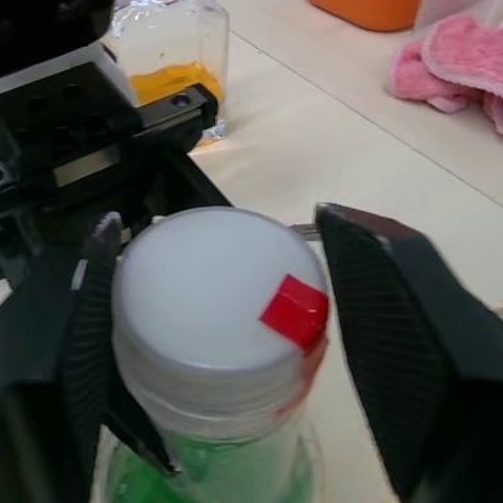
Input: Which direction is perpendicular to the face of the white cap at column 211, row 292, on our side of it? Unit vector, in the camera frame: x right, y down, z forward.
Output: (0.08, -0.60, -0.80)
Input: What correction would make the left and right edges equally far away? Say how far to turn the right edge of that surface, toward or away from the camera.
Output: Turn it 2° toward the camera.
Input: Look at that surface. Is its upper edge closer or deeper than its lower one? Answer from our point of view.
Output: Deeper.
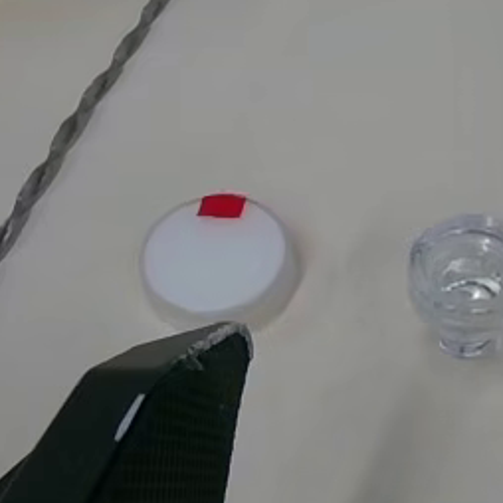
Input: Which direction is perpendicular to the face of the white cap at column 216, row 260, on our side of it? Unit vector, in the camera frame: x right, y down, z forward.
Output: (-0.23, -0.46, -0.86)
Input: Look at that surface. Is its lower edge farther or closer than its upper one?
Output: Closer.
